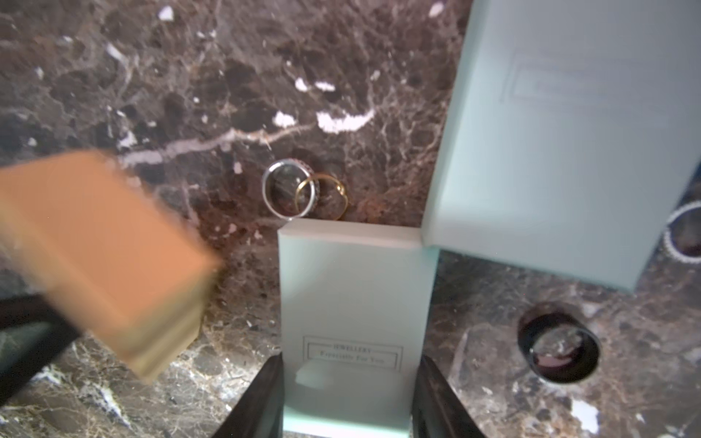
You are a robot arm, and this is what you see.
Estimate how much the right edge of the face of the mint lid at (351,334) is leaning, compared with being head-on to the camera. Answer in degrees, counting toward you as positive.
4
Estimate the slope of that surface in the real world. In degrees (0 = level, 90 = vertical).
7°
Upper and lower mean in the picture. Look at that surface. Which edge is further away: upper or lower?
lower
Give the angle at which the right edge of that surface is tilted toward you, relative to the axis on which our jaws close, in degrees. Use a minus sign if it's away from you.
4
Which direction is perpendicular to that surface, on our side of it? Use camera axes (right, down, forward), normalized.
(-0.05, 0.23, -0.97)
